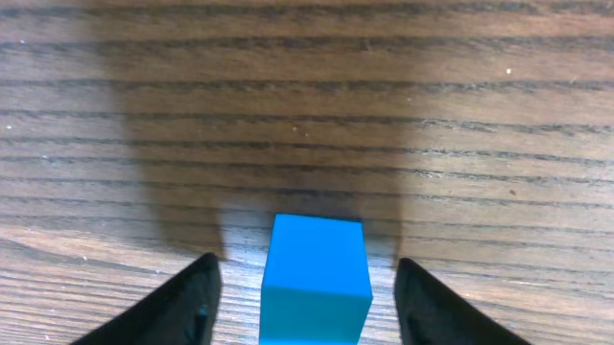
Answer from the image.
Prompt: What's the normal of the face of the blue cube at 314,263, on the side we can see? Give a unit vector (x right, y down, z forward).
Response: x=0.13, y=-0.82, z=-0.56

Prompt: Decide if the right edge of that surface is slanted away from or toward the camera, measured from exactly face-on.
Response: Away from the camera

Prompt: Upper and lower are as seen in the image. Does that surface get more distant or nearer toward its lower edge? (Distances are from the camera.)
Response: Nearer

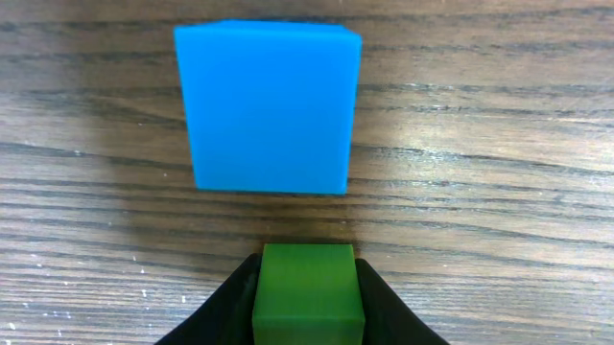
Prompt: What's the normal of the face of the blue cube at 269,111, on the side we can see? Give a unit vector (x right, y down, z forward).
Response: x=-0.02, y=0.45, z=-0.89

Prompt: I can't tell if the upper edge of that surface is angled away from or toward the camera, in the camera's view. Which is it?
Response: Toward the camera

